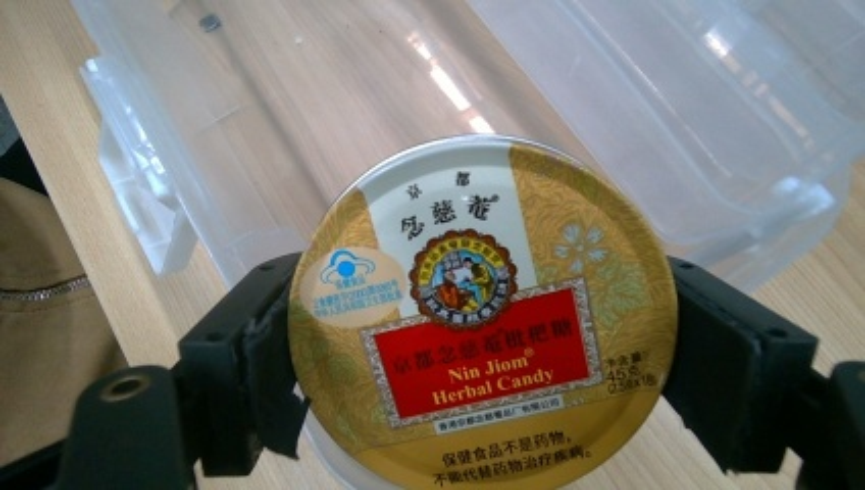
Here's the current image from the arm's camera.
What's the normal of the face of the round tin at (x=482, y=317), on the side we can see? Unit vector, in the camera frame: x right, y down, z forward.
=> x=-0.02, y=0.23, z=-0.97
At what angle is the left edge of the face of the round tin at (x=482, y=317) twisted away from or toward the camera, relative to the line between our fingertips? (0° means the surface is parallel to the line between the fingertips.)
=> 1° away.
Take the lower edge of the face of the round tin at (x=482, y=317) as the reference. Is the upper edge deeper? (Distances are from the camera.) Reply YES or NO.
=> NO
